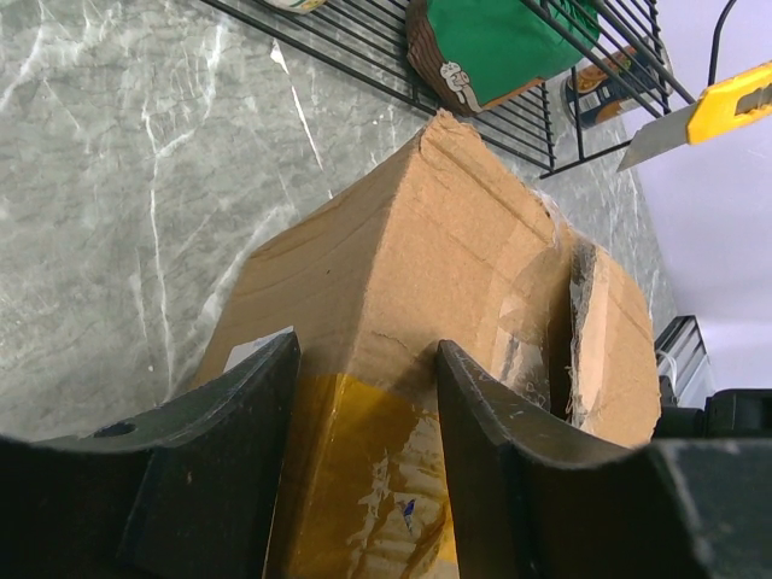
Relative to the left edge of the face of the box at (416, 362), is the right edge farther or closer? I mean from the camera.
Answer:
farther
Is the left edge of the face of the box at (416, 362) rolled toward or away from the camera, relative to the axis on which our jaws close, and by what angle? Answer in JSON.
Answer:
{"direction": "toward", "degrees": 38}
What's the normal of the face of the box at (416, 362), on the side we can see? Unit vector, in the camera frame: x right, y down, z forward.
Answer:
x=0.62, y=-0.13, z=-0.78
